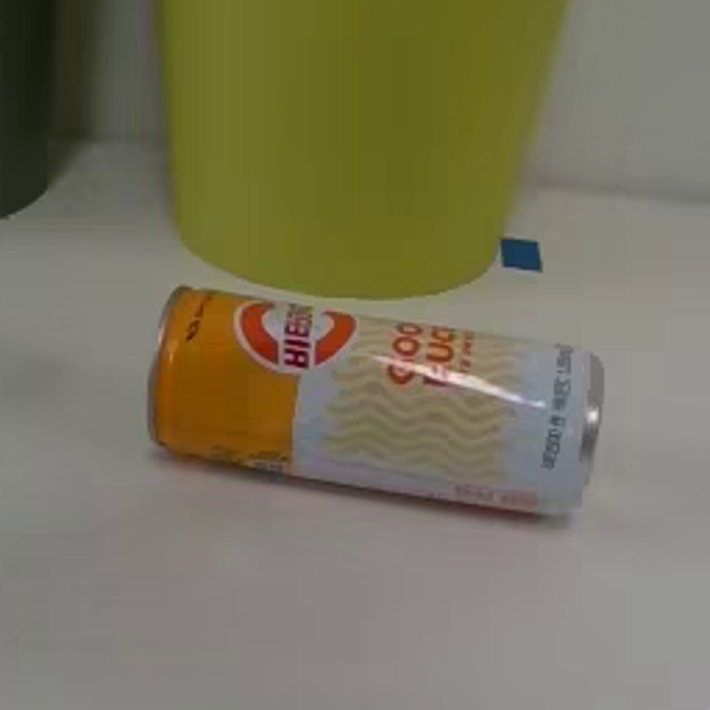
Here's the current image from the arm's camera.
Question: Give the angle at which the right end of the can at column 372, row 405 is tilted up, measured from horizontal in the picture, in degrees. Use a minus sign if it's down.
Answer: -13

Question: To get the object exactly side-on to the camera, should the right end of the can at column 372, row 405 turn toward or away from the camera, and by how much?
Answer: Turn it away from the camera by 4 degrees.

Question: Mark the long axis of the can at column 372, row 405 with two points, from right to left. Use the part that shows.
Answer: column 594, row 455 and column 154, row 356

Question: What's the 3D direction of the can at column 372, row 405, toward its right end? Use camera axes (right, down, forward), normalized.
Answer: [0.97, 0.21, -0.09]

